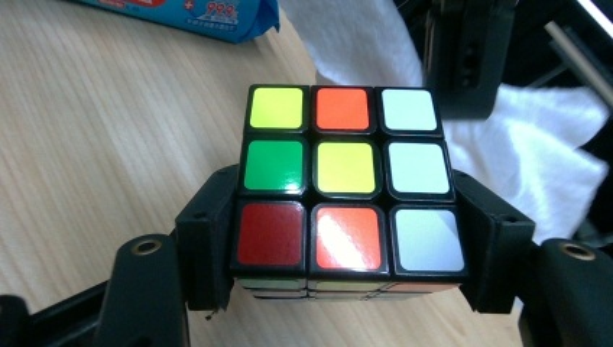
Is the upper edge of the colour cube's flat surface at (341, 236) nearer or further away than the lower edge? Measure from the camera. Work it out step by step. Normal (right, down, forward): [0.00, -0.46, -0.89]
Result: further away
